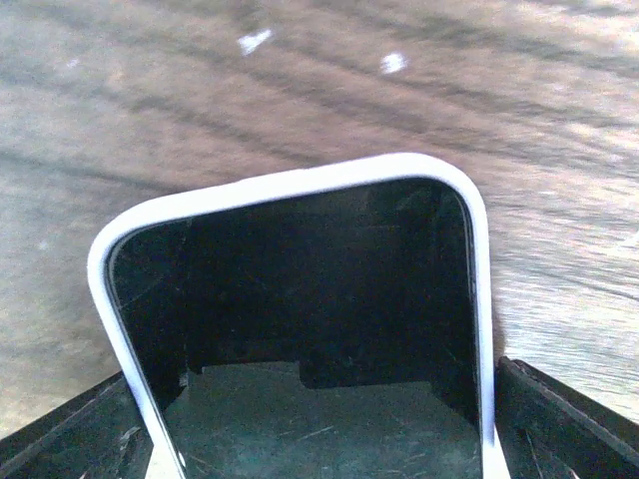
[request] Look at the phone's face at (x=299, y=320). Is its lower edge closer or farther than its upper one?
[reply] farther
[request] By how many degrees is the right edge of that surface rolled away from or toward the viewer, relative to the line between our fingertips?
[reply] away by 2°
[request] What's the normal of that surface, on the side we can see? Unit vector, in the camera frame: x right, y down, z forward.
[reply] (0.03, 0.22, -0.98)
